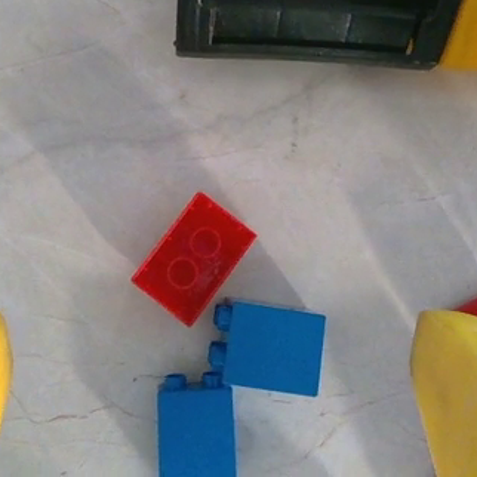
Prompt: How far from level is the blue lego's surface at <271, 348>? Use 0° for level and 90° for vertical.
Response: 1°

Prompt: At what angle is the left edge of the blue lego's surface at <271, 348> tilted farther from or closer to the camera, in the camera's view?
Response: closer by 9°

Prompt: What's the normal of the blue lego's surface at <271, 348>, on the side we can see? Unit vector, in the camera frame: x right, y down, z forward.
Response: (0.11, -0.02, -0.99)

